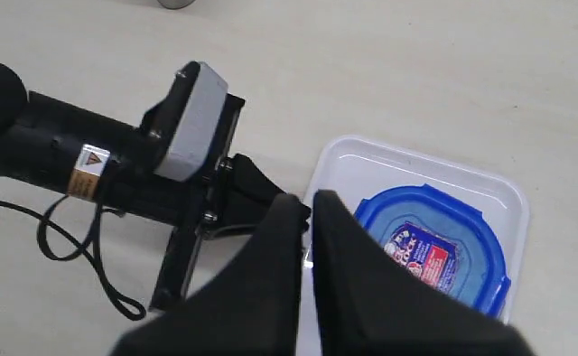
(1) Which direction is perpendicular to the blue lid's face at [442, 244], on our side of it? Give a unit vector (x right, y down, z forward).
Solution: (-0.18, -0.28, -0.94)
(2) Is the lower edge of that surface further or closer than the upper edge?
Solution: closer
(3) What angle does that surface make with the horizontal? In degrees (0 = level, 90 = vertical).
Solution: 2 deg
